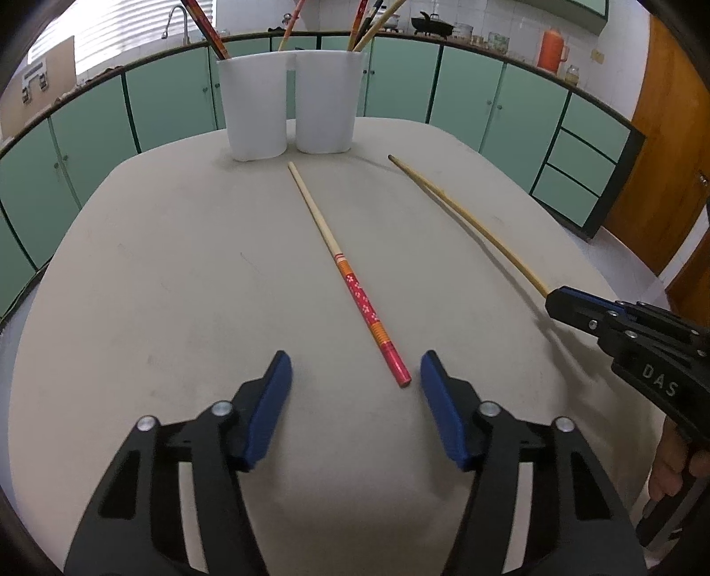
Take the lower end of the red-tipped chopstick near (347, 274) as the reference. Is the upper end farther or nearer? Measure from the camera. Farther.
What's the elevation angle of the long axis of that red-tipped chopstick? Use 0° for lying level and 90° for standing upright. 1 deg.
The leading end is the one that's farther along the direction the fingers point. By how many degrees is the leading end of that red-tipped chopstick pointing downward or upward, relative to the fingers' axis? 37 deg up.
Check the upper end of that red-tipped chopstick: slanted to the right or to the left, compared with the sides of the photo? Left.
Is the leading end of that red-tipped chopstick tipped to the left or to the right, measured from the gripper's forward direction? Left.
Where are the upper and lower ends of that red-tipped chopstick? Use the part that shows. (289, 162) and (406, 386)
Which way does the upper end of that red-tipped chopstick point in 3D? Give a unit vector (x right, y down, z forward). (-0.38, -0.72, 0.58)
